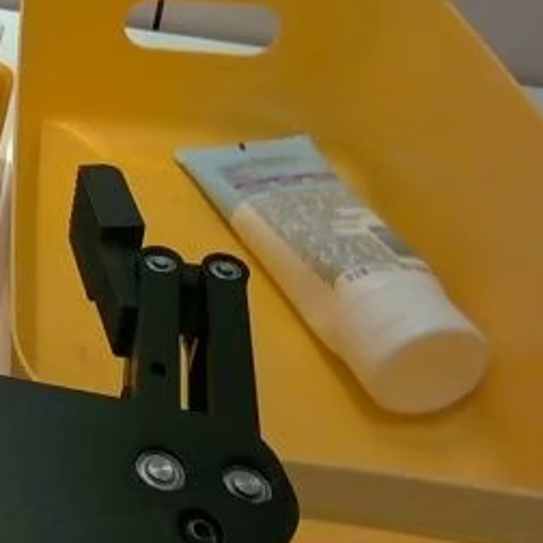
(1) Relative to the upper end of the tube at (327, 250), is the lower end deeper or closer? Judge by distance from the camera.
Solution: closer
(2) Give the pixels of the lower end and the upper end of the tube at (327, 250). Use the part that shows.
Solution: (458, 400) and (216, 122)
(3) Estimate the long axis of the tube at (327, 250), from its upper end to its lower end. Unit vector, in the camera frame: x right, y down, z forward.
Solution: x=0.39, y=0.58, z=-0.71
